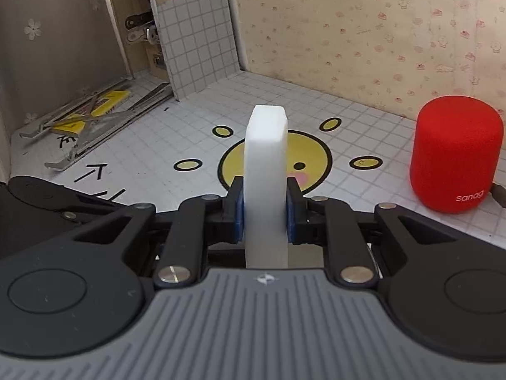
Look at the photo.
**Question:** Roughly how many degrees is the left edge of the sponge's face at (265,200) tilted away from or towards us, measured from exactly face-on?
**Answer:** Away by 1 degree.

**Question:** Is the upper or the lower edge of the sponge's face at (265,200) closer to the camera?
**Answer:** Upper.

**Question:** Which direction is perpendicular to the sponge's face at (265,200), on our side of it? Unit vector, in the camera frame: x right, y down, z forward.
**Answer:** (-0.06, 0.18, -0.98)

